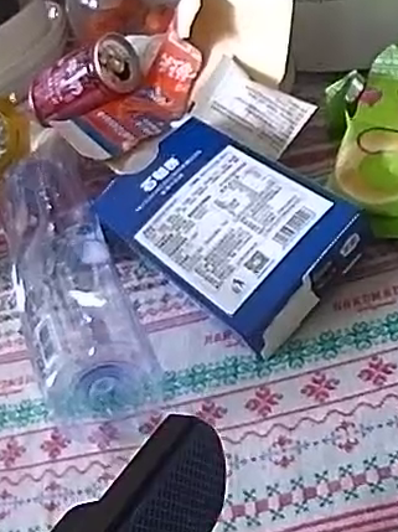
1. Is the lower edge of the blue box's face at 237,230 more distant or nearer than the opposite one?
Nearer
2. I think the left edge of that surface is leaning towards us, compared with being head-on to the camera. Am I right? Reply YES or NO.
NO
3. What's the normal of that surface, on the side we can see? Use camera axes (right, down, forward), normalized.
x=-0.43, y=-0.57, z=-0.71
